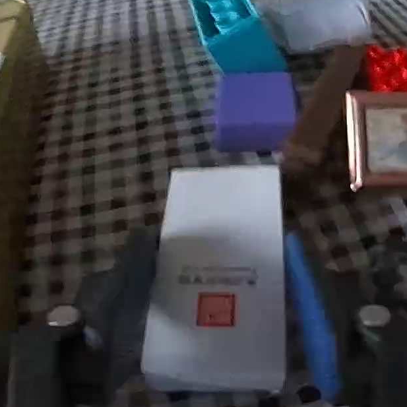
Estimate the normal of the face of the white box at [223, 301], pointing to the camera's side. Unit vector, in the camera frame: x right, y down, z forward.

x=-0.09, y=-0.53, z=-0.84

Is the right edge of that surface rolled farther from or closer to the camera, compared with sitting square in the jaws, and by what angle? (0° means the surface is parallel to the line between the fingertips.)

Closer by 4 degrees.

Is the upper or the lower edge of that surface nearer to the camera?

Lower.

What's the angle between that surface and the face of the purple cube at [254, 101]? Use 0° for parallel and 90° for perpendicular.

4 degrees.

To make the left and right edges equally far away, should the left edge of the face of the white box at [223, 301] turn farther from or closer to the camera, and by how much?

Turn it closer to the camera by 3 degrees.

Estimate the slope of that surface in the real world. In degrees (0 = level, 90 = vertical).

5 degrees.

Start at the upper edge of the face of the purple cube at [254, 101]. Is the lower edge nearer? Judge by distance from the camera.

Yes.

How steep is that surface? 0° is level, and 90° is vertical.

2 degrees.

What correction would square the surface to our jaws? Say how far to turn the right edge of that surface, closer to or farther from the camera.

Turn it farther from the camera by 5 degrees.

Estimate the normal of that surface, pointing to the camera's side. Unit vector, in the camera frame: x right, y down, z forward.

x=-0.11, y=-0.59, z=-0.80

